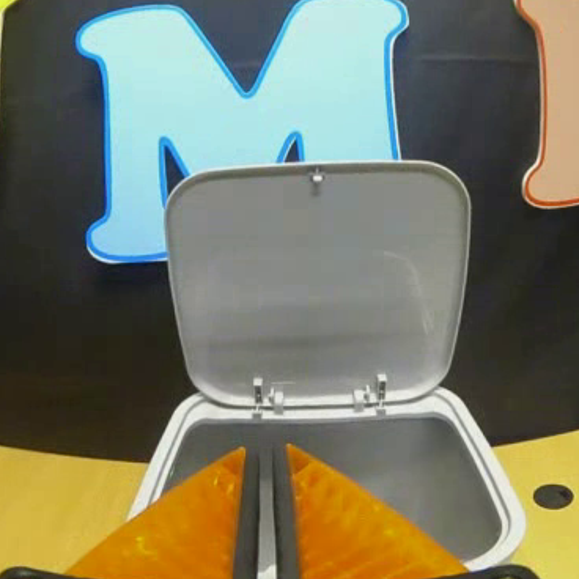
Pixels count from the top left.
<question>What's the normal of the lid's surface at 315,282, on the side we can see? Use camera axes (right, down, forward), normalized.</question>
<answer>(0.01, 0.46, -0.89)</answer>
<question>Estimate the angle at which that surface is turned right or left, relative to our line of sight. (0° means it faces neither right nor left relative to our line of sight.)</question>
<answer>4 deg right.</answer>
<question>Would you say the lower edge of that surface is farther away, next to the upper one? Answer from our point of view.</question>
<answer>Yes.</answer>
